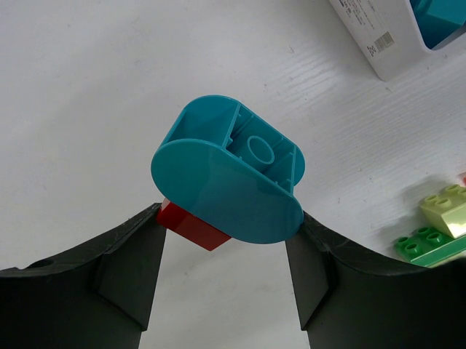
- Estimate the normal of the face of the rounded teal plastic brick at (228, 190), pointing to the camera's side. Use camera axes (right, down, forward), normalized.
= (-0.21, 0.67, -0.71)
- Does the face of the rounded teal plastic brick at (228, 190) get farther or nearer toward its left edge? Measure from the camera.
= farther
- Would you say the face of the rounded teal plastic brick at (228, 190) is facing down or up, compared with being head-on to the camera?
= down
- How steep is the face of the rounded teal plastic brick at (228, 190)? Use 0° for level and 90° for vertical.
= 38°
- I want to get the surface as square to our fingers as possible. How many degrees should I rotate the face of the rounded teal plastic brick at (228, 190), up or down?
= turn it 7° down
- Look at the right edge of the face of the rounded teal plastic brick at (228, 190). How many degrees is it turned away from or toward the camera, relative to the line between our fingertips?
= 12° toward
